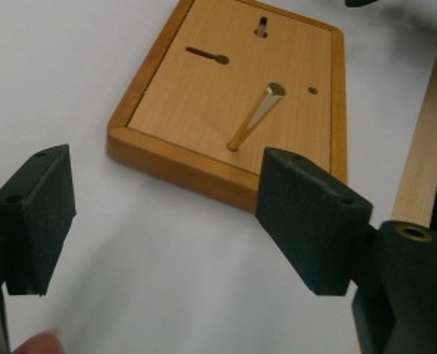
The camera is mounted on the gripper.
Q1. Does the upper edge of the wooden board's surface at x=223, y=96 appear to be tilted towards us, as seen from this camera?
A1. no

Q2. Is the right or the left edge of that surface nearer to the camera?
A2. left

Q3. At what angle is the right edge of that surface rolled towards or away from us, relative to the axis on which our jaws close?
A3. away by 7°

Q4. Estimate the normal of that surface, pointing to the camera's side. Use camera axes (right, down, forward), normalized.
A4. x=0.31, y=-0.54, z=-0.78

